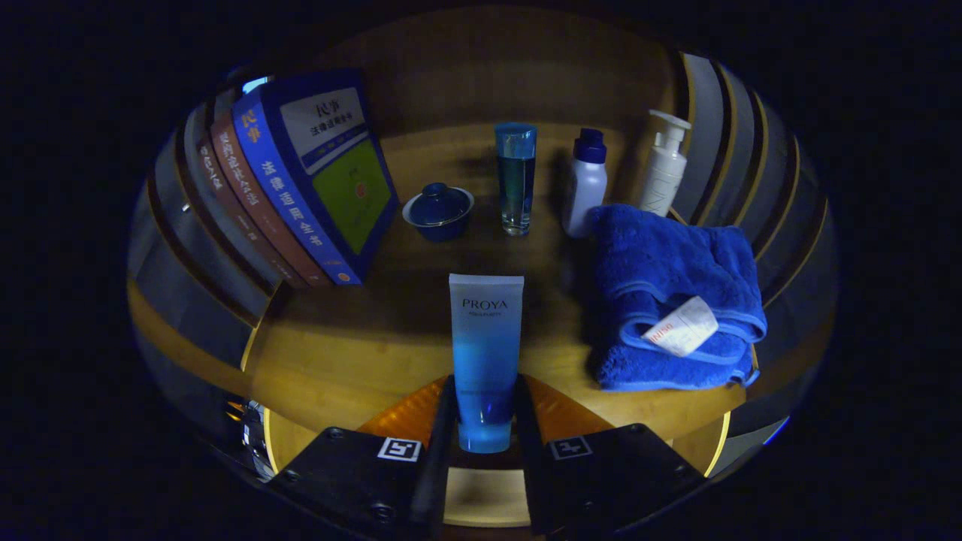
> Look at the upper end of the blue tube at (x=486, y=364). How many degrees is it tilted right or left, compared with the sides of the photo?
2° right
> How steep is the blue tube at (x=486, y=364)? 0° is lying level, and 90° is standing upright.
36°
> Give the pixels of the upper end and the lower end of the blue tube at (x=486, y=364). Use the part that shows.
(x=489, y=274) and (x=483, y=452)
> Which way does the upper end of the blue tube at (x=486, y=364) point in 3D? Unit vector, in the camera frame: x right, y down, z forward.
(0.03, -1.00, 0.06)
